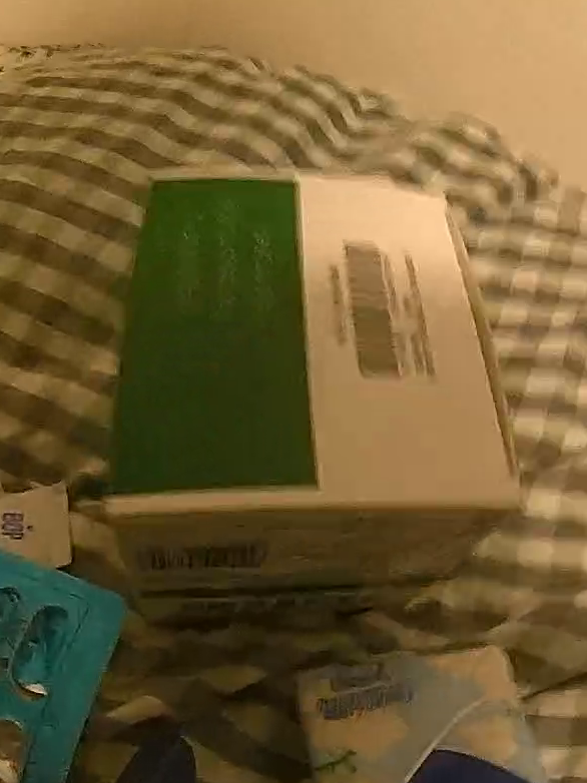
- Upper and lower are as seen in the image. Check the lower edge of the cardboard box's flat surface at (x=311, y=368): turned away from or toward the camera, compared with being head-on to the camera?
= Toward.
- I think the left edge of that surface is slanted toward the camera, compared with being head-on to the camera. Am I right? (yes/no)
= Yes.
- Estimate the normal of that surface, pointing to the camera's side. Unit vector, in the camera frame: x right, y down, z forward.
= x=0.12, y=-0.55, z=-0.83
